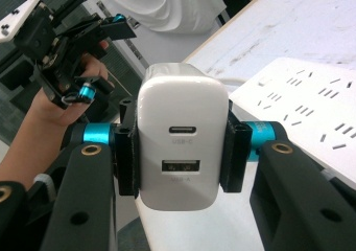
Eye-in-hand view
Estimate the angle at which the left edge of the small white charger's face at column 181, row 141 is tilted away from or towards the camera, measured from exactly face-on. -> 7 degrees towards the camera
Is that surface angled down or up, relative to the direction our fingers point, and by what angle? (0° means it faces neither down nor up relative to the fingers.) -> 1 degree down
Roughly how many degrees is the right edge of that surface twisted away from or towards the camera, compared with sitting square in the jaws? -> 0 degrees
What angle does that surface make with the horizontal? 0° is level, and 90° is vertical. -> 80 degrees
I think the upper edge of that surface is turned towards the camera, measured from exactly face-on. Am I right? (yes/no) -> yes
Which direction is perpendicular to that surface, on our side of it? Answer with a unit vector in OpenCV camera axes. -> (0.10, 0.33, -0.94)
